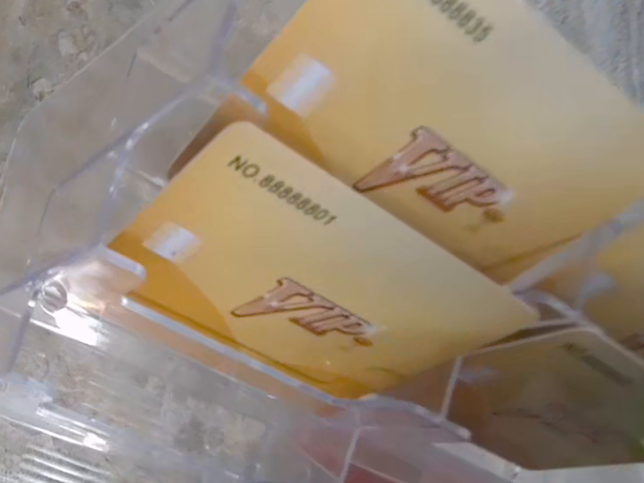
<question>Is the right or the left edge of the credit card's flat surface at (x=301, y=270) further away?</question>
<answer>Right</answer>
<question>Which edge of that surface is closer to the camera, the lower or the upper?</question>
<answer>Upper</answer>
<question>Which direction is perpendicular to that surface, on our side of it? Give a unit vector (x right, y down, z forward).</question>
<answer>[0.22, 0.74, -0.64]</answer>
